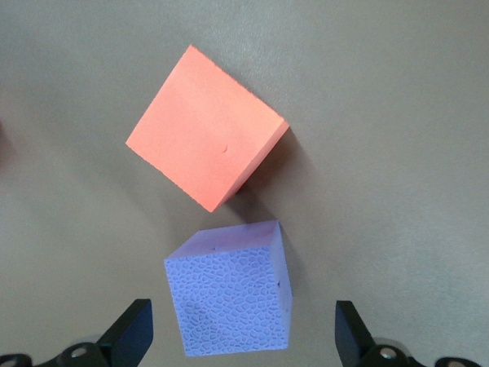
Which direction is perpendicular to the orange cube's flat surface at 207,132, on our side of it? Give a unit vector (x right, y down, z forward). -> (-0.19, 0.12, -0.98)
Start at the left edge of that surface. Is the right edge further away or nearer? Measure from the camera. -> Nearer
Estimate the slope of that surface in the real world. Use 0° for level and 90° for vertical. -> 0°
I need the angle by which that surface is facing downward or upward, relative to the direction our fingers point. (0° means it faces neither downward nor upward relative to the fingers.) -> 5° downward
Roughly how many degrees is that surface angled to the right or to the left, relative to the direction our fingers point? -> 7° to the left
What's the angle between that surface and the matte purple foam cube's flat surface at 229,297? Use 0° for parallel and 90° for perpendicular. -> 1°
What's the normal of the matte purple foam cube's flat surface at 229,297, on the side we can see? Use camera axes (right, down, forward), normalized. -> (-0.17, 0.11, -0.98)
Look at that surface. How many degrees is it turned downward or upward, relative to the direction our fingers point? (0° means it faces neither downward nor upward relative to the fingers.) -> 4° downward
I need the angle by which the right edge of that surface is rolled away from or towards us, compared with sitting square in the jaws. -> 6° towards us
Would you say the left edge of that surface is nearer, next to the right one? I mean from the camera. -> No
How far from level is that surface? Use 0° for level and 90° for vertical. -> 1°
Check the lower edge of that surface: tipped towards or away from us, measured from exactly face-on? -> Away from us
